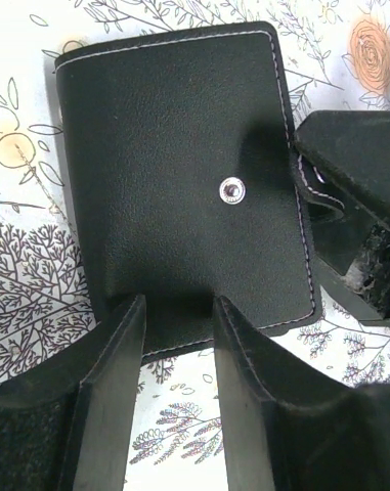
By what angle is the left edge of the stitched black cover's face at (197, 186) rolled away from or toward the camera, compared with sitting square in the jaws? Toward by 8 degrees.
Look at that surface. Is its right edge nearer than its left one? No.
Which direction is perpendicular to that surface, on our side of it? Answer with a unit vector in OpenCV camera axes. x=0.16, y=0.06, z=-0.99
